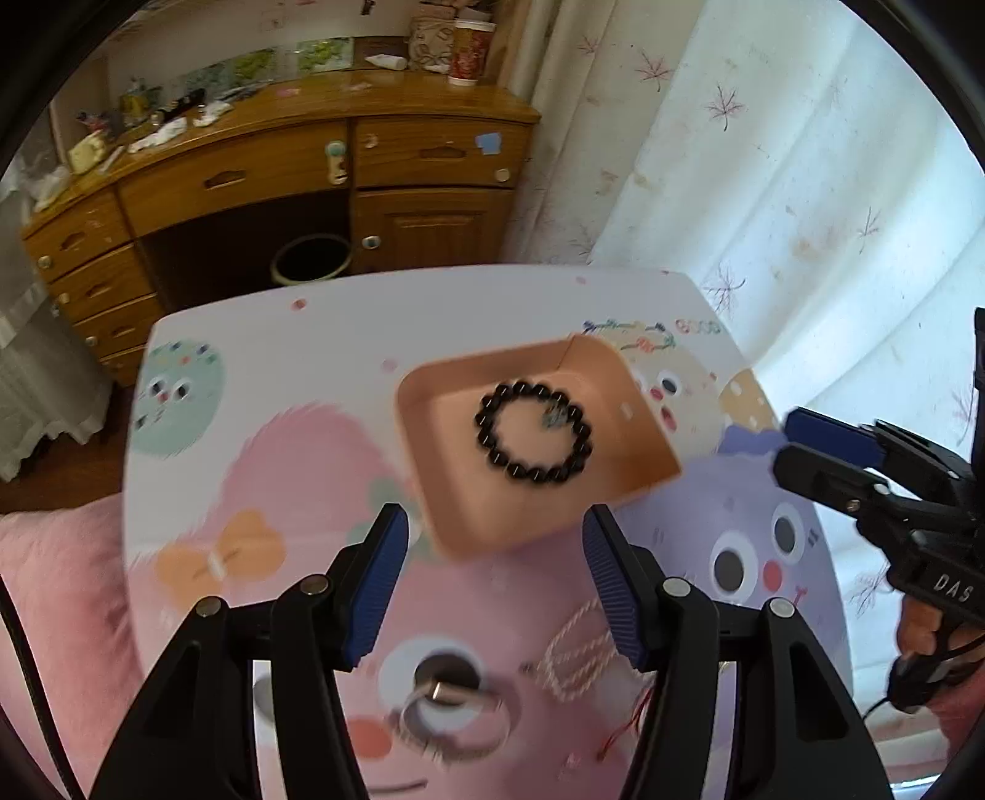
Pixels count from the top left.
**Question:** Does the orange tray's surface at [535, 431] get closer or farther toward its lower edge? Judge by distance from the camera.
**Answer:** closer

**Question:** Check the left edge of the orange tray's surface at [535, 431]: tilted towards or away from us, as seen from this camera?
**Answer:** towards

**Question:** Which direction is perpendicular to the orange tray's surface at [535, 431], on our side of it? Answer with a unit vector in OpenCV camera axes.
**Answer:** (0.19, -0.50, -0.84)

